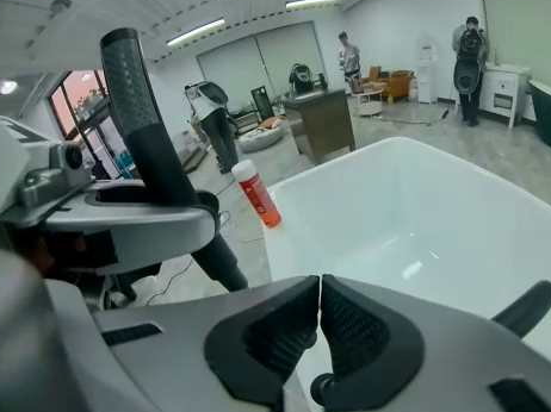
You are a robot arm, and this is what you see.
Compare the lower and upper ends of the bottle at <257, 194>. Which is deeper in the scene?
The lower end.

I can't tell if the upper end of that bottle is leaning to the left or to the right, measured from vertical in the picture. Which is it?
To the left.

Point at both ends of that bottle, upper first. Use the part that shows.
<239, 162> and <275, 225>

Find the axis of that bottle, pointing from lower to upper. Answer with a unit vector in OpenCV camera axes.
(-0.40, -0.74, -0.53)

